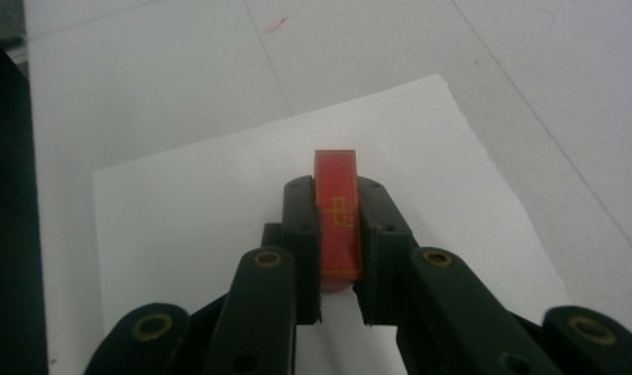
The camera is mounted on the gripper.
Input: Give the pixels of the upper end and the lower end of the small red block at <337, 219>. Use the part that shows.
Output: <333, 150> and <342, 291>
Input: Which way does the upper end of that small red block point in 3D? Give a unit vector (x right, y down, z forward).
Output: [-0.03, -0.91, 0.42]
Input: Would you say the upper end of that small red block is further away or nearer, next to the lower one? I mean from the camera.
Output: Further away
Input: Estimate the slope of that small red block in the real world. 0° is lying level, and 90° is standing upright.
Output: 4°
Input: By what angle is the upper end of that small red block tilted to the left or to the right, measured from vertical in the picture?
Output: 3° to the left
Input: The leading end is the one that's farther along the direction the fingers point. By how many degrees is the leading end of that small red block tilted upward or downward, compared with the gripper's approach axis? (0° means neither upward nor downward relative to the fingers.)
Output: 47° upward
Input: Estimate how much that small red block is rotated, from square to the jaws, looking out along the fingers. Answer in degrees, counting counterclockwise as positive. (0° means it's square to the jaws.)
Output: 1
